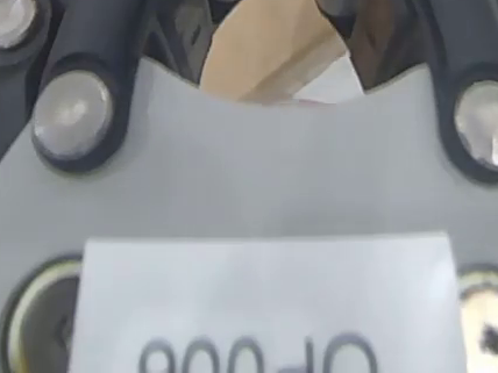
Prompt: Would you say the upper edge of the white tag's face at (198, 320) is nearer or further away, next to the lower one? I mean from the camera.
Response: further away

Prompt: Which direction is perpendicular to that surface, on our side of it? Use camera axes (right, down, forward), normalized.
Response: x=0.02, y=-0.31, z=-0.95

